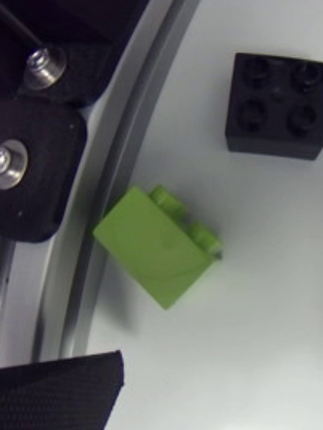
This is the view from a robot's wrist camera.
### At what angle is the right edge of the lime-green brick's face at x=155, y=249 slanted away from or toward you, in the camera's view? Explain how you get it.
Normal (right, down, forward): [-0.24, -0.11, -0.96]
Result: toward by 15°

